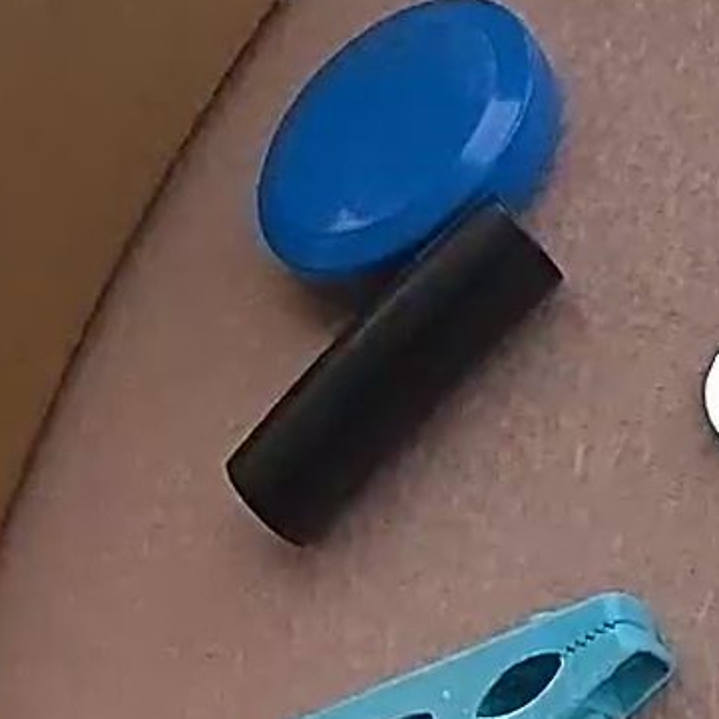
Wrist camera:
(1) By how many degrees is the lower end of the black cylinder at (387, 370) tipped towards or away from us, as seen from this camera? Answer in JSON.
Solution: {"direction": "away", "degrees": 8}
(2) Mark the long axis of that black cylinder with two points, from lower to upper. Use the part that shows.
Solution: (263, 522) and (521, 227)
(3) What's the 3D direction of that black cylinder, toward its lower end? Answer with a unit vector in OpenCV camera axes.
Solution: (-0.67, 0.72, 0.14)
